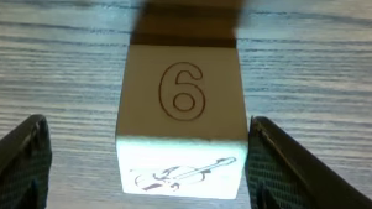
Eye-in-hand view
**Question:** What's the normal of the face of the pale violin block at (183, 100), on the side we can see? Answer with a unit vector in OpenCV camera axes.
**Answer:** [0.06, -0.54, -0.84]

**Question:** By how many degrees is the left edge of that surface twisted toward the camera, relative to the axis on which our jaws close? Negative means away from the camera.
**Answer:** -1

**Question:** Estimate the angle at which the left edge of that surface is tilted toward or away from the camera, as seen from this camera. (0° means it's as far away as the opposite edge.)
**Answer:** toward the camera by 3°

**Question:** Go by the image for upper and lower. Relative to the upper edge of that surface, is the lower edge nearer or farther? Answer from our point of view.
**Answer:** nearer

